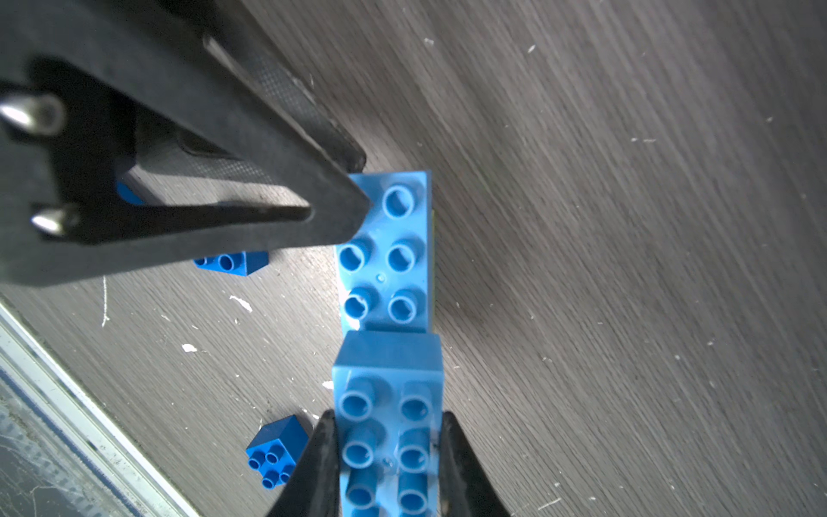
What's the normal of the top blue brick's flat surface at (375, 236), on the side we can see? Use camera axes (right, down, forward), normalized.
x=-0.12, y=0.23, z=-0.97
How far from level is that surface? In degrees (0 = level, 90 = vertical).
4°
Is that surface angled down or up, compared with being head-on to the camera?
down
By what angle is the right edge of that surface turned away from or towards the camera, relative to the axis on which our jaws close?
towards the camera by 8°
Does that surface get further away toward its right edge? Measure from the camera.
no
